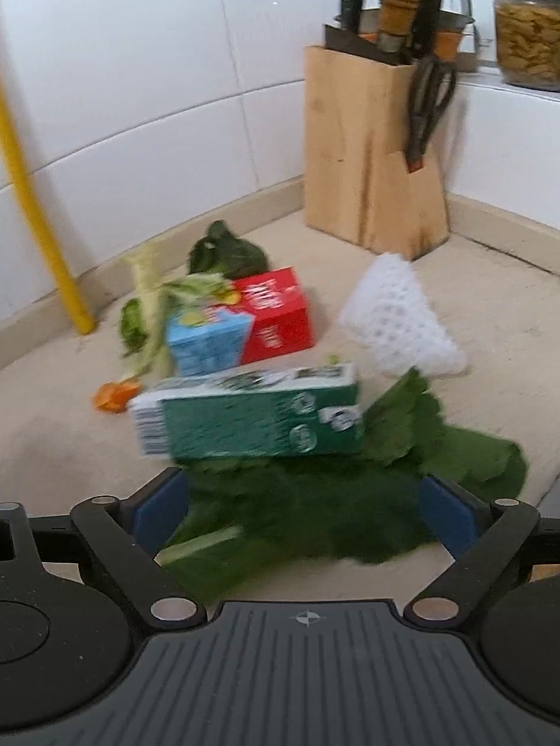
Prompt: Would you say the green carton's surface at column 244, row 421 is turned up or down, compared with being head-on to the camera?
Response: Down

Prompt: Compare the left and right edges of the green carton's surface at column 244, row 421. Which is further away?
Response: The left edge

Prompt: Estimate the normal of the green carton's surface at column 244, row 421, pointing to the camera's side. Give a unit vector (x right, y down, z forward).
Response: (-0.19, 0.21, -0.96)

